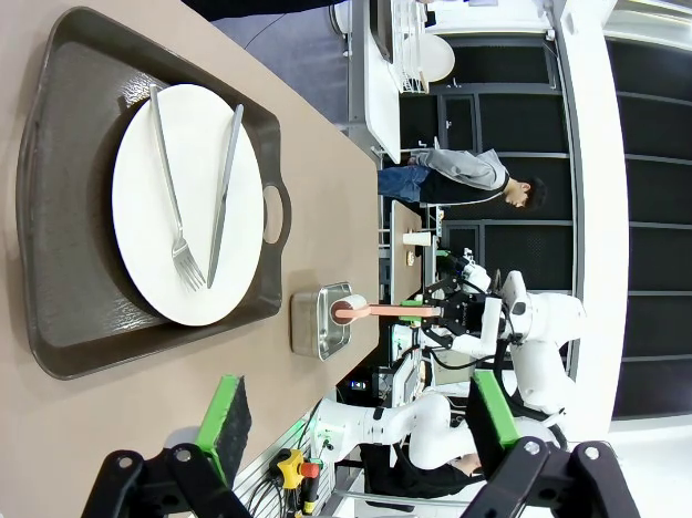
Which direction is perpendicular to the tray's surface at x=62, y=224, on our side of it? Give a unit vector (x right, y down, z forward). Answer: x=0.92, y=-0.01, z=-0.39
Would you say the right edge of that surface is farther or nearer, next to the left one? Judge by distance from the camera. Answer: Farther.
